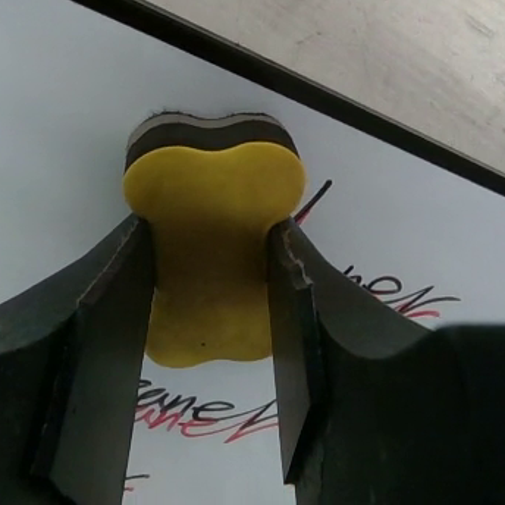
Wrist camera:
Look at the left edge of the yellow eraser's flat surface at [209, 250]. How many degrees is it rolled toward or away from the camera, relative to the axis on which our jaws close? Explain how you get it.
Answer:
Normal (right, down, forward): x=0.08, y=0.66, z=-0.75
Line between the fingertips: x=1.00, y=0.01, z=0.03
Result: toward the camera by 4 deg
